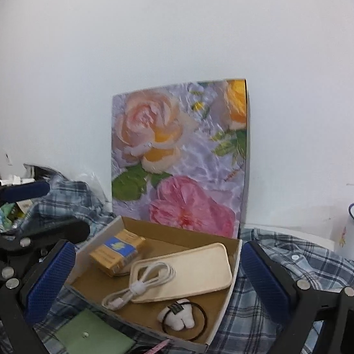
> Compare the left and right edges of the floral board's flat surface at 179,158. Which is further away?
Left
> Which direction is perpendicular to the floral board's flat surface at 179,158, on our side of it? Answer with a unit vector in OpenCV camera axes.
(-0.43, 0.10, -0.90)
